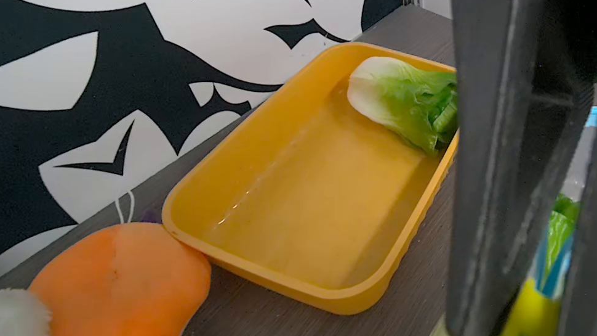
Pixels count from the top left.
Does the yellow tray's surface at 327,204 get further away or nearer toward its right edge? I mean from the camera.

nearer

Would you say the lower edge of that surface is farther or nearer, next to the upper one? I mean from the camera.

nearer

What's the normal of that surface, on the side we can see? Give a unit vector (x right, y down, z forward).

(-0.22, -0.67, -0.71)

